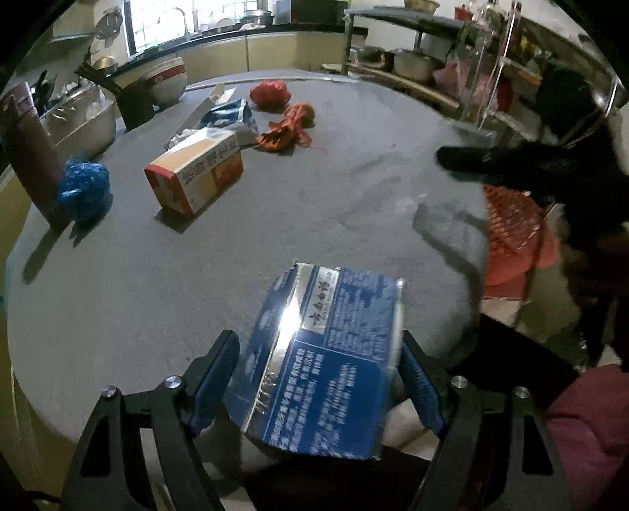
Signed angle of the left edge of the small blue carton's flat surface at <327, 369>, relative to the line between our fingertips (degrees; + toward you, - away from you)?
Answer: -2
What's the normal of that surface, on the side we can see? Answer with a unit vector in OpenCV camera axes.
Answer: x=-0.02, y=-0.56, z=-0.83
